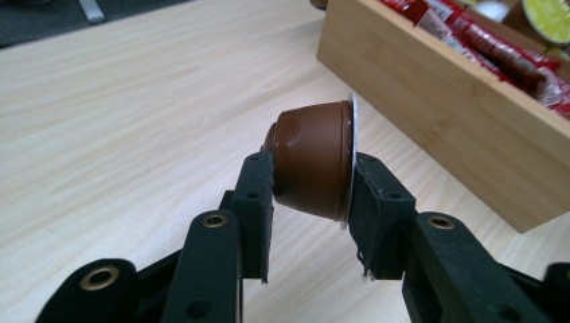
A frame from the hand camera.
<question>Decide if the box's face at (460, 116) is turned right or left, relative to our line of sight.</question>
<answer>Left.</answer>
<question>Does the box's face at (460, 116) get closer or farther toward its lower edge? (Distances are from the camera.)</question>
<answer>Farther.</answer>
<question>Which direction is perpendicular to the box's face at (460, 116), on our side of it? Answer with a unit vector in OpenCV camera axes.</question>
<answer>x=-0.80, y=0.44, z=-0.40</answer>
